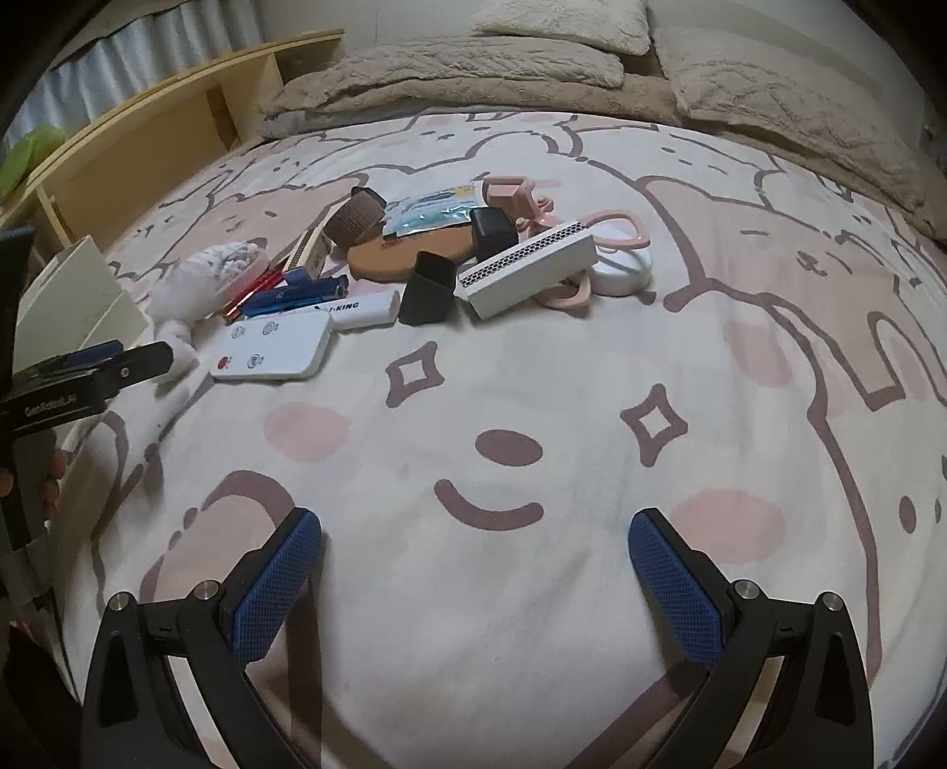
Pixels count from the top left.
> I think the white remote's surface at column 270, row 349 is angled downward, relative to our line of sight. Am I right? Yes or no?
no
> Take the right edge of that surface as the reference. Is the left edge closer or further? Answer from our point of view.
further
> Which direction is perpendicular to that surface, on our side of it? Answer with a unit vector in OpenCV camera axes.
x=-0.19, y=-0.48, z=-0.86
